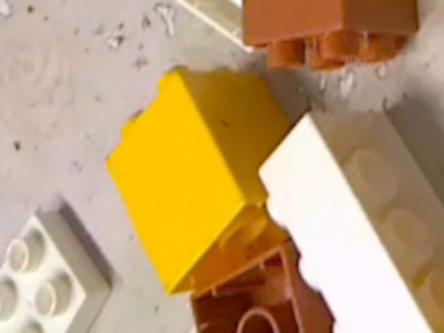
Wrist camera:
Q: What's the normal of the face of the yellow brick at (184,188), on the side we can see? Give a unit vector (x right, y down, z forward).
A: x=-0.70, y=0.09, z=-0.71
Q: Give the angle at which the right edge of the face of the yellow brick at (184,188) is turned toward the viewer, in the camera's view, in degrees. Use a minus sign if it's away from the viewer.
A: 46
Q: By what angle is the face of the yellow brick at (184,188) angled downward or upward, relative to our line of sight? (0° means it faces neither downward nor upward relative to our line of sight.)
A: 8 degrees downward
